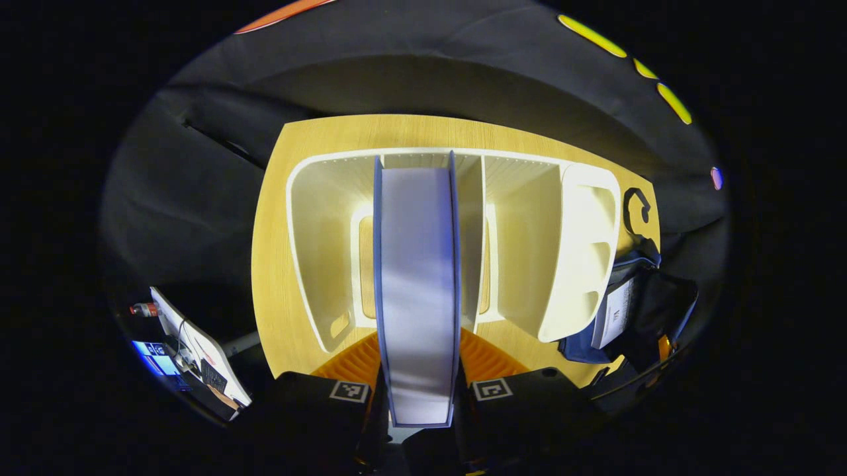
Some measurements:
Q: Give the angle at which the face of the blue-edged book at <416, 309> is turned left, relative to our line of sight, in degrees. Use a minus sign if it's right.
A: 4
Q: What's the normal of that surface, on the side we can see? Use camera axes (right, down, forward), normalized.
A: x=-0.04, y=-0.15, z=-0.99
